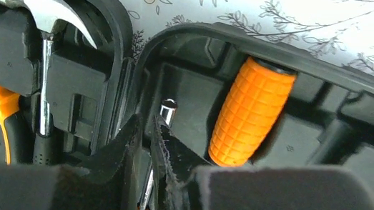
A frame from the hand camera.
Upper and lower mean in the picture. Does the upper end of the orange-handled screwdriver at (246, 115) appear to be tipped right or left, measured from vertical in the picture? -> right
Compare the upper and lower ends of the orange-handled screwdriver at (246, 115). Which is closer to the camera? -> upper
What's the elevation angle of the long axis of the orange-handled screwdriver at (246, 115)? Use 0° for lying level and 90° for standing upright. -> 3 degrees
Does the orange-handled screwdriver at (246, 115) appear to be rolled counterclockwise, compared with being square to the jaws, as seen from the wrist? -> no
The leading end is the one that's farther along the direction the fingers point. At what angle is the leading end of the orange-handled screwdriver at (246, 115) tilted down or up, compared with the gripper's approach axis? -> 67 degrees up
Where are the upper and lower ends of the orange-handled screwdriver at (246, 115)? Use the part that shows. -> (271, 62) and (222, 167)
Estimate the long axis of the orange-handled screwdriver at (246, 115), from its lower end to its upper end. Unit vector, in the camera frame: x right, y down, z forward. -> x=0.29, y=-0.84, z=-0.46
